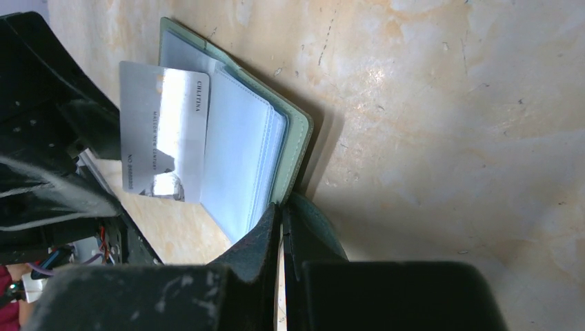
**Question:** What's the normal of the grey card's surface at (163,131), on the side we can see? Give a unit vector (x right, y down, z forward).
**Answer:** [0.11, 0.37, -0.92]

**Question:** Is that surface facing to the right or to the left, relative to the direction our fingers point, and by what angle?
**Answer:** To the right by 7 degrees

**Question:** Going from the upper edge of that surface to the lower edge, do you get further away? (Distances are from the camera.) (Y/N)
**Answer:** Y

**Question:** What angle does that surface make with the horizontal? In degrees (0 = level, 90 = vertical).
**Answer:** 51 degrees

